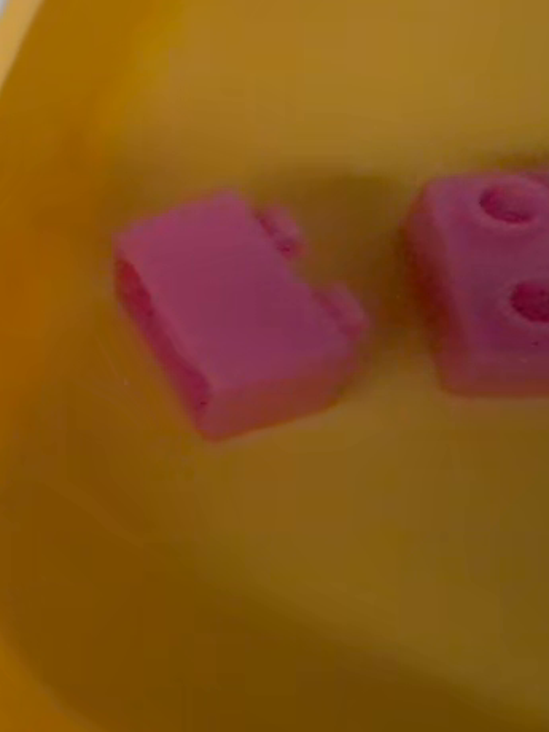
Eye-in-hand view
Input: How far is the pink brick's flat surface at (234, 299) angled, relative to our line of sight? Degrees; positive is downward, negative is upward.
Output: -18
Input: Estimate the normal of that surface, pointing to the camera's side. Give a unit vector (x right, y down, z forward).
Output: x=0.07, y=-0.27, z=-0.96
